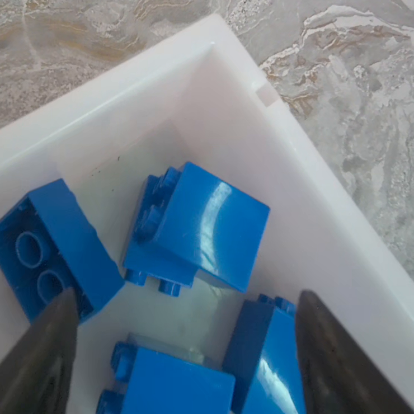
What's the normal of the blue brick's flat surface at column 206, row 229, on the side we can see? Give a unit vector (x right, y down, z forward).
[0.30, -0.11, -0.95]
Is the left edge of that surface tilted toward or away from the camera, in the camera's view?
toward
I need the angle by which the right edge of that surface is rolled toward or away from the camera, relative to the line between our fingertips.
14 degrees away
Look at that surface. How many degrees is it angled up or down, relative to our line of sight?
4 degrees up
